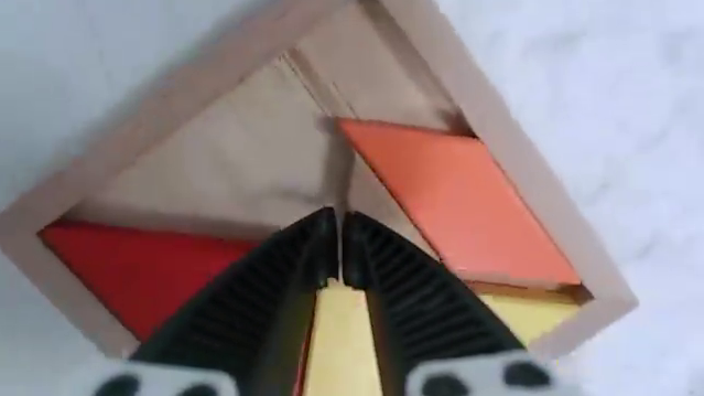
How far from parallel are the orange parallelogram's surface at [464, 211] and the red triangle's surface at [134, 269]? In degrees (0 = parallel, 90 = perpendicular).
2°
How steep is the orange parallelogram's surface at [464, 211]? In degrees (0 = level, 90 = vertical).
4°
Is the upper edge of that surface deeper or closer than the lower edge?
Closer
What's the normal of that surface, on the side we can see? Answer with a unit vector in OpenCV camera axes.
x=0.01, y=0.24, z=-0.97
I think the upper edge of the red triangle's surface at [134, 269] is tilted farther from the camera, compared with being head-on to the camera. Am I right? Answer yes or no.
No
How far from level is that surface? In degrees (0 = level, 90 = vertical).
2°
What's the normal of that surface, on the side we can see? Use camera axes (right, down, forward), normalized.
x=0.01, y=0.27, z=-0.96
